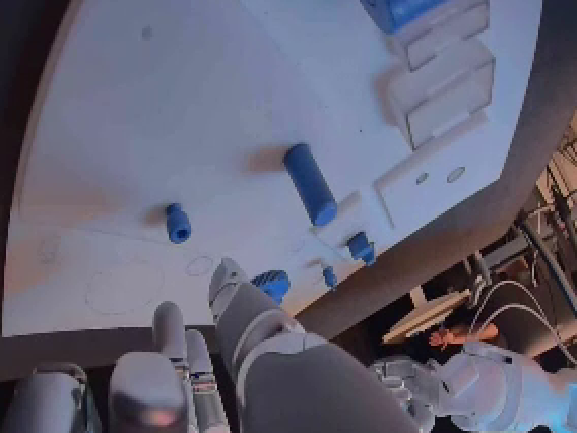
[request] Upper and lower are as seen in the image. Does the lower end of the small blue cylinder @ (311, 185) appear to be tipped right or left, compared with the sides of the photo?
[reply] Right.
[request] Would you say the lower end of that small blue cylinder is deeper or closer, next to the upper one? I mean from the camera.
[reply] Closer.
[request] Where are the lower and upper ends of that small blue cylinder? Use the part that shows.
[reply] (329, 221) and (292, 149)
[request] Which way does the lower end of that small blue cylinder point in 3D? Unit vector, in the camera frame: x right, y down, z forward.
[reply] x=0.39, y=0.75, z=-0.54
